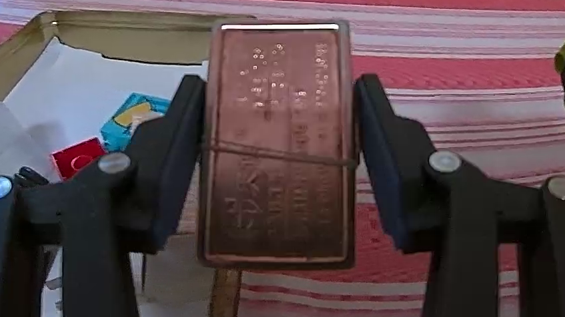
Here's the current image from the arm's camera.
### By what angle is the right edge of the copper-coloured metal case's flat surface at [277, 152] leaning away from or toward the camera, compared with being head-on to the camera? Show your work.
Normal (right, down, forward): (0.00, -0.13, -0.99)
Result: Toward by 1 degree

